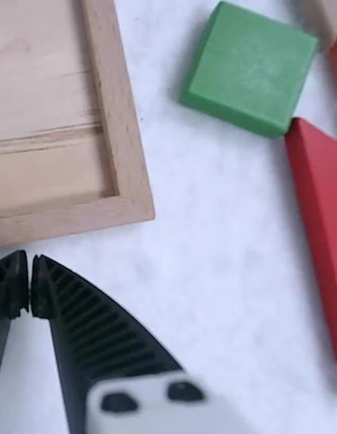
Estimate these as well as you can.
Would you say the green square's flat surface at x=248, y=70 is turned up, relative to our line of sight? yep
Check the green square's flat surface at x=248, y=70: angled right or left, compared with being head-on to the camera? right
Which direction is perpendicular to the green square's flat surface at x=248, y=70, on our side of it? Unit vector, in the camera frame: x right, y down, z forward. [0.25, -0.11, -0.96]
